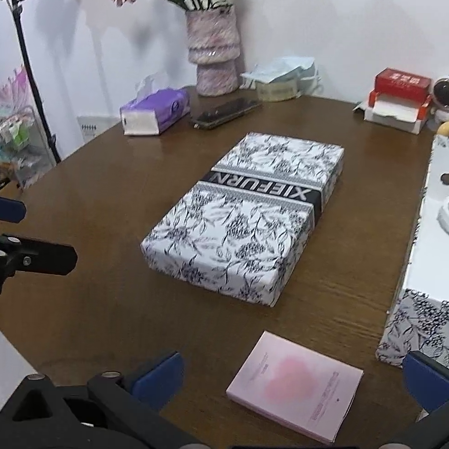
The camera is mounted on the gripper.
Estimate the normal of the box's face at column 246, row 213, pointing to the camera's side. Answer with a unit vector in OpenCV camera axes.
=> (-0.14, -0.76, -0.63)
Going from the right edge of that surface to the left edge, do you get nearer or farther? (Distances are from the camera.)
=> Farther.
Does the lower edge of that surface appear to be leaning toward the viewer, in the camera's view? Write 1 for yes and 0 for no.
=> 1
